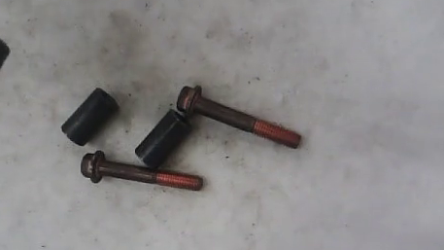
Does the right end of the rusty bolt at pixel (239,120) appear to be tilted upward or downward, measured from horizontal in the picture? Downward
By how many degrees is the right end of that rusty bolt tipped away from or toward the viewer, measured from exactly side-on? 8 degrees toward the viewer
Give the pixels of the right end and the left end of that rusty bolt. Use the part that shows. (300,142) and (178,97)
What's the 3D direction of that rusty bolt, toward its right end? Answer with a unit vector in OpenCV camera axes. x=0.92, y=0.34, z=-0.17
